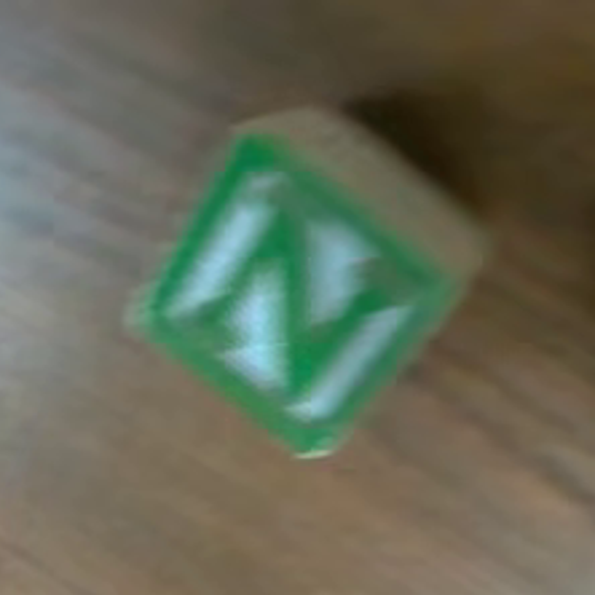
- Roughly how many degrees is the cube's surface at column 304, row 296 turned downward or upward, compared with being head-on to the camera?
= down by 14 degrees
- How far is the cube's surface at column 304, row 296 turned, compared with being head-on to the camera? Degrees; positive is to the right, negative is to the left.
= -17
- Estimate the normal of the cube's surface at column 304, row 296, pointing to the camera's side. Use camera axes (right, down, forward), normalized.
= [-0.29, 0.23, -0.93]
